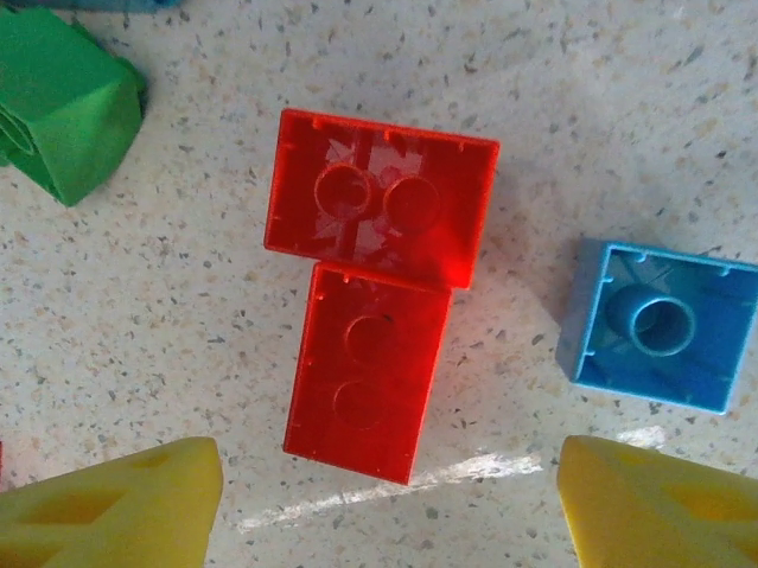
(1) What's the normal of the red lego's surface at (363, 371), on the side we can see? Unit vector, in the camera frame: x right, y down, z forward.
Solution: [-0.16, 0.17, -0.97]
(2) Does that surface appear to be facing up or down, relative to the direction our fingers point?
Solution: up
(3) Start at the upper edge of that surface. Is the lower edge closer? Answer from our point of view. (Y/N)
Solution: N
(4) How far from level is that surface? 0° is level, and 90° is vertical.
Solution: 3 degrees
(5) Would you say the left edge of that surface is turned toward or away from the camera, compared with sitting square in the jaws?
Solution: away
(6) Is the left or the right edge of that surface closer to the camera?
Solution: right
